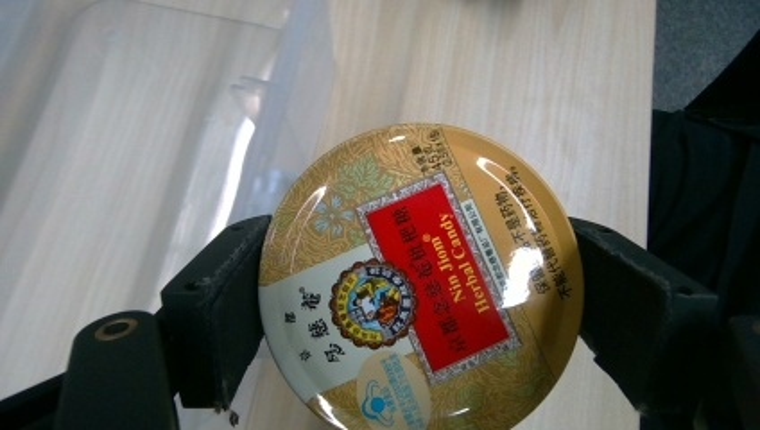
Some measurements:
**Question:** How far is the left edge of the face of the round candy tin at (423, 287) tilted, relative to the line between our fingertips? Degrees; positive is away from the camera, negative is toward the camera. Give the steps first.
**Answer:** Normal (right, down, forward): [0.00, -0.07, -1.00]
Line between the fingertips: [1.00, 0.01, 0.00]
Result: 0

